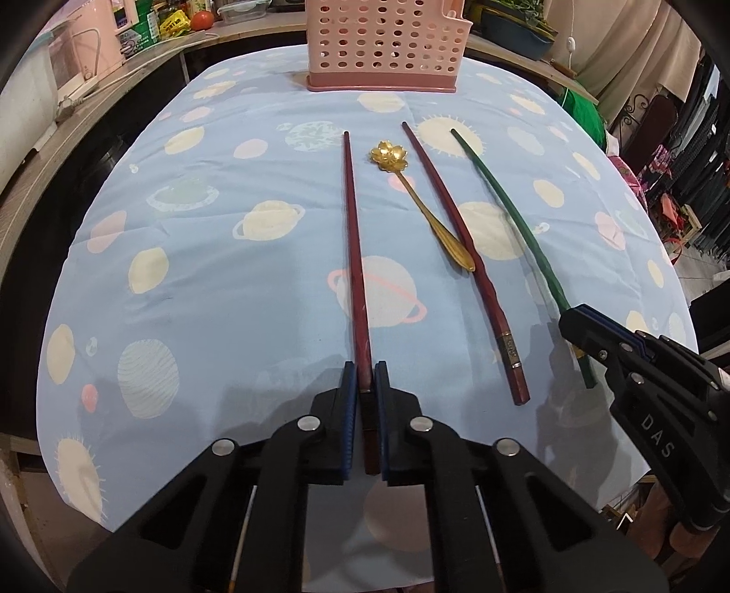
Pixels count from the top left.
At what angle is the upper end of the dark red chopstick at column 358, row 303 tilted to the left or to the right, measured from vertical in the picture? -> Left by 5°
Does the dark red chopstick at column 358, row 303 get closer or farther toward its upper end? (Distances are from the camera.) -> Farther
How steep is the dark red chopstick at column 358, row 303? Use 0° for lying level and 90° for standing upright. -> 1°
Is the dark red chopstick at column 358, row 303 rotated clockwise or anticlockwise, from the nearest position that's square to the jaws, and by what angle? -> Anticlockwise by 6°
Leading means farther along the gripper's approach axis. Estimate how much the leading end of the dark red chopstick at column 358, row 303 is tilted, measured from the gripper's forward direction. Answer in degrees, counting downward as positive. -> -49
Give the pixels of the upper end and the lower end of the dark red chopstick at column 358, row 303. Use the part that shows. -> column 345, row 131 and column 374, row 474
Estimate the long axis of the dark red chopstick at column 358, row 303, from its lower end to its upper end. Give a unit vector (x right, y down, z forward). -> (-0.08, -0.90, 0.43)
